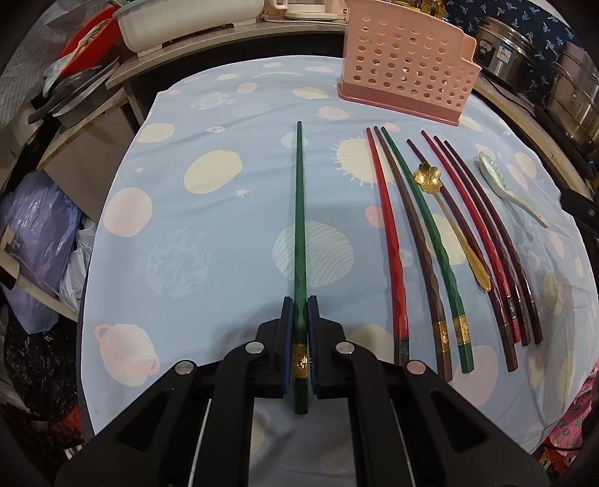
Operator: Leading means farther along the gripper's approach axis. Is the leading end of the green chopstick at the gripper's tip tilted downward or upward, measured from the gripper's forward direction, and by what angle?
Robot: 44 degrees upward.
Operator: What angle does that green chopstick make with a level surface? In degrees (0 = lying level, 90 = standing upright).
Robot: 1 degree.
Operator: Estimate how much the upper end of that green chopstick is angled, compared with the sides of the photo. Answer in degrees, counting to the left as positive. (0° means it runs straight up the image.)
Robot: 0
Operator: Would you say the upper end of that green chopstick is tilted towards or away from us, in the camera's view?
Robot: Away from us.
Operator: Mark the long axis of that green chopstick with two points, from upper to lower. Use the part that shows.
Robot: 299,121 and 300,414
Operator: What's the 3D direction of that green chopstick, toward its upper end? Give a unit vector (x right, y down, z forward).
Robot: (0.00, -0.86, 0.50)
